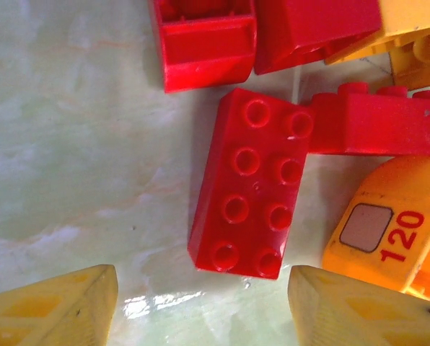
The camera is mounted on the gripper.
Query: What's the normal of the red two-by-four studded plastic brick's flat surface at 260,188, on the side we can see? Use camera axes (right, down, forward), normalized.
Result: x=0.21, y=0.05, z=-0.98
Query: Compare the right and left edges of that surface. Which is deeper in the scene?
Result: the right edge
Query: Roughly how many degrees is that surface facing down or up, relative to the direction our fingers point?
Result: 26° up
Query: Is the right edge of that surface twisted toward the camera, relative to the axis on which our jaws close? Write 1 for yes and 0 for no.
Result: 0
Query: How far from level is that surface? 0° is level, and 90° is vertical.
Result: 3°
